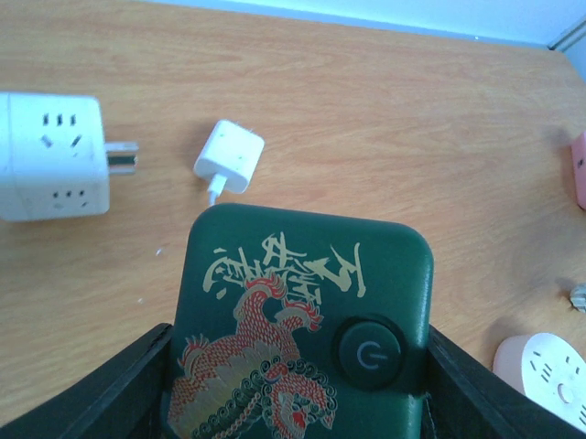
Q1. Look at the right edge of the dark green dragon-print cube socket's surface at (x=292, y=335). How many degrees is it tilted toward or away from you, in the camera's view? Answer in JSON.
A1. {"direction": "toward", "degrees": 4}

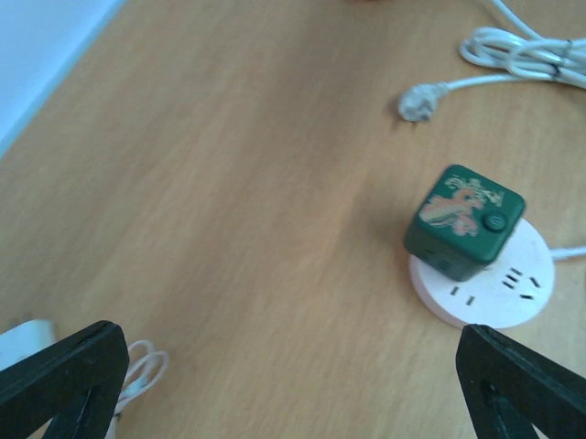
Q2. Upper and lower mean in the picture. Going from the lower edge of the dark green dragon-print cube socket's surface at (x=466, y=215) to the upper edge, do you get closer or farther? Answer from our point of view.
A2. farther

